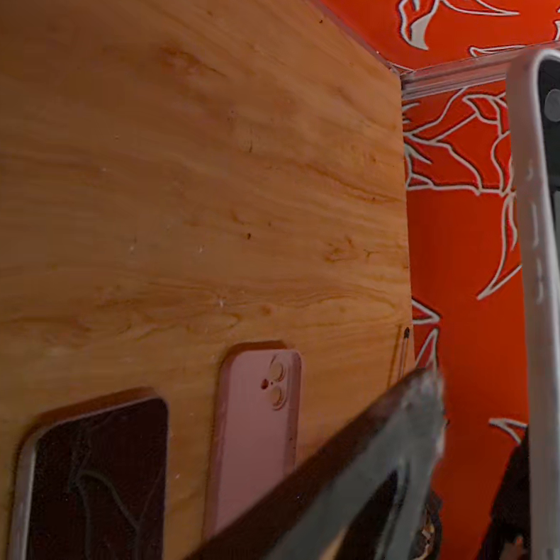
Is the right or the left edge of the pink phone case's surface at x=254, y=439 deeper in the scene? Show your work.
Normal (right, down, forward): (0.80, -0.13, -0.59)
Result: right
